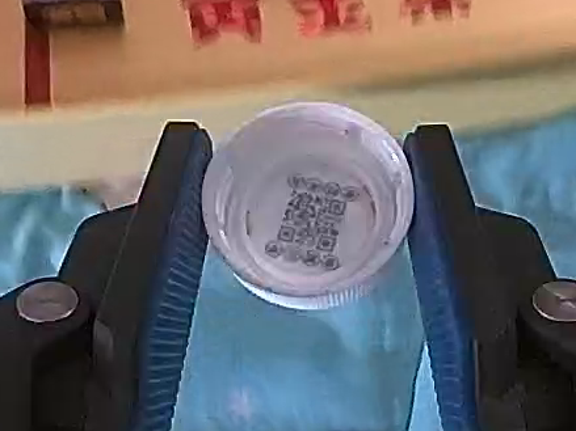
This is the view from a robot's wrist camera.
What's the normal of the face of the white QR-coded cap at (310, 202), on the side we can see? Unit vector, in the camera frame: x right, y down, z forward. [-0.03, -0.15, -0.99]
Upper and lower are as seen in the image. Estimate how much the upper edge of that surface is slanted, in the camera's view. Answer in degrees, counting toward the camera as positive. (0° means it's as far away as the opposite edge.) -10
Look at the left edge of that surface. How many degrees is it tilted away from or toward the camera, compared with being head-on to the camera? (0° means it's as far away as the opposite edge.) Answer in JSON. {"direction": "none", "degrees": 0}
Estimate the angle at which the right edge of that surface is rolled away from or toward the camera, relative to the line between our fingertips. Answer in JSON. {"direction": "toward", "degrees": 1}
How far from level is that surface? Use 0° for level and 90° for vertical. 16 degrees
